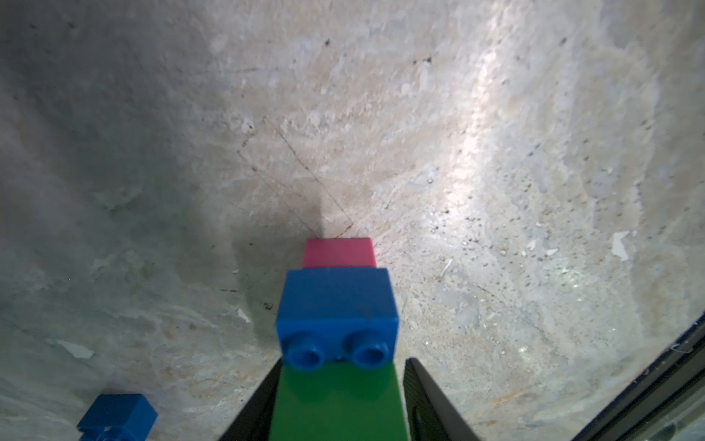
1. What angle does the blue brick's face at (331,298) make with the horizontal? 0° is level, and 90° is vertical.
88°
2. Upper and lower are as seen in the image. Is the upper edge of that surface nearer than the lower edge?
no
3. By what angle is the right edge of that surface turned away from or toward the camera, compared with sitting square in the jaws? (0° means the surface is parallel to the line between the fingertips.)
1° away
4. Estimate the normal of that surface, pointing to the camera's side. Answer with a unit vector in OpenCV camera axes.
(0.01, -0.87, -0.50)
